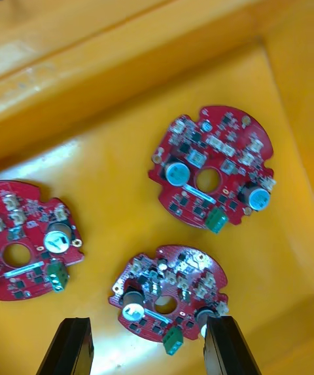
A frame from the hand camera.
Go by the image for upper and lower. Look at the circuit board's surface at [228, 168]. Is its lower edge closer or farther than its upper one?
Farther
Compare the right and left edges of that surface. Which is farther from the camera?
The right edge
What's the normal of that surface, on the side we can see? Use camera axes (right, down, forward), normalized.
[0.10, 0.25, -0.96]
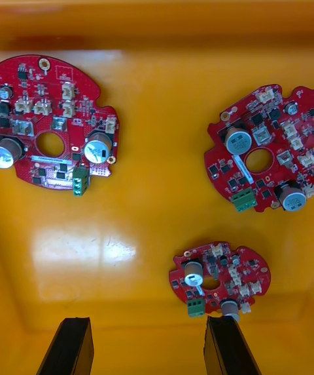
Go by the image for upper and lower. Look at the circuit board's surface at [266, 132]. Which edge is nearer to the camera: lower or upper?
The upper edge
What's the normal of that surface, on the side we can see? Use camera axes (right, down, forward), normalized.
[-0.08, 0.49, -0.87]
